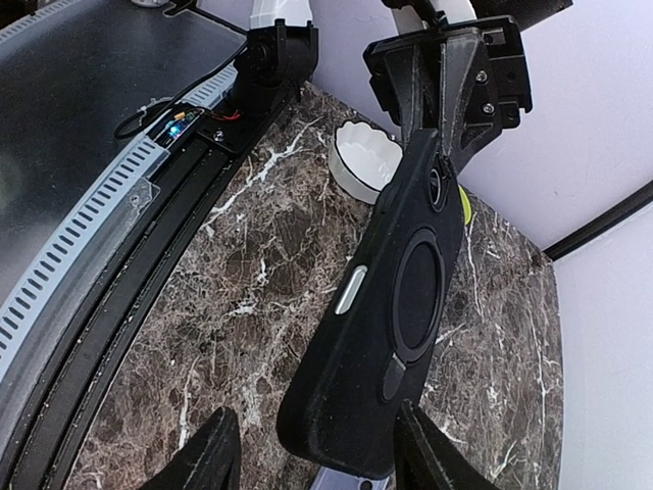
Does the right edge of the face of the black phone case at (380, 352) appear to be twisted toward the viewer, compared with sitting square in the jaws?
no
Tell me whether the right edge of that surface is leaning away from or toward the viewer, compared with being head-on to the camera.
away from the viewer
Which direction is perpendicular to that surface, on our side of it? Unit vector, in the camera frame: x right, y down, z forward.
[0.78, -0.01, -0.63]
